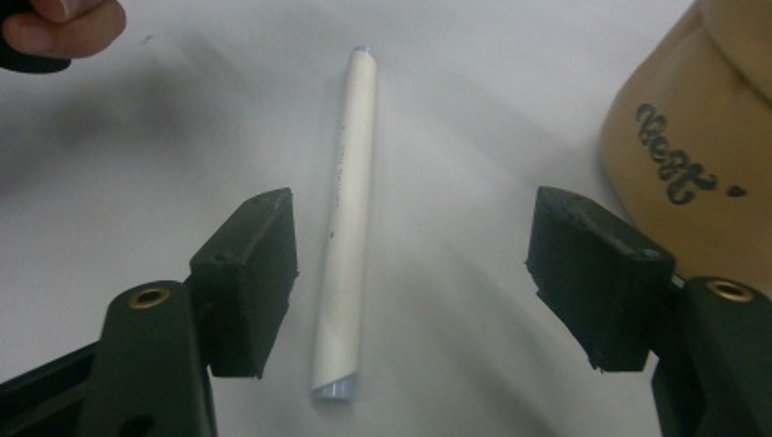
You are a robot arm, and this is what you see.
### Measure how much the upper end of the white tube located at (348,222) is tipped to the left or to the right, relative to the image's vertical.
Right by 5°

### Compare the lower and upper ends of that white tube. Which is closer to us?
Lower

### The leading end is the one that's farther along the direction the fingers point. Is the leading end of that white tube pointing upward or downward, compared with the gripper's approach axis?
Up

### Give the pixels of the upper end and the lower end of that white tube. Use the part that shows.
(363,46) and (333,401)

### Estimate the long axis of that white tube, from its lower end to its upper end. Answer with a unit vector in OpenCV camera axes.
(0.02, -0.84, 0.53)

